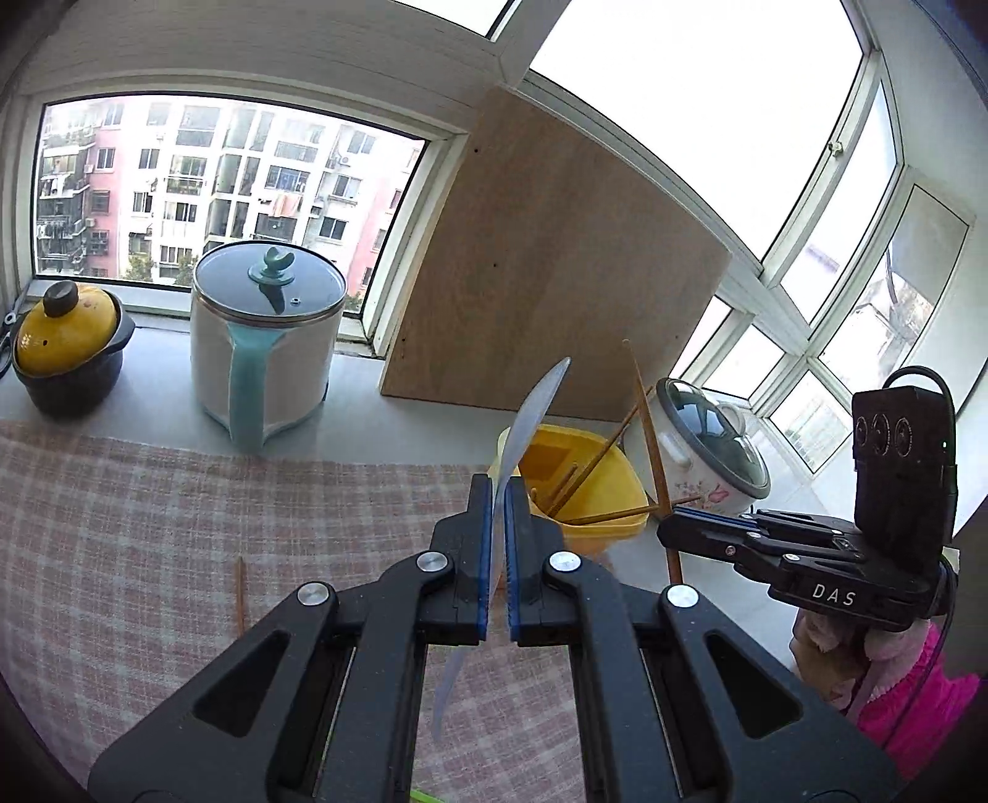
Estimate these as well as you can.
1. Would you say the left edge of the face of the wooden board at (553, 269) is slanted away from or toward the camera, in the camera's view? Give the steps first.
Normal (right, down, forward): (0.38, 0.57, -0.73)
Result: toward the camera
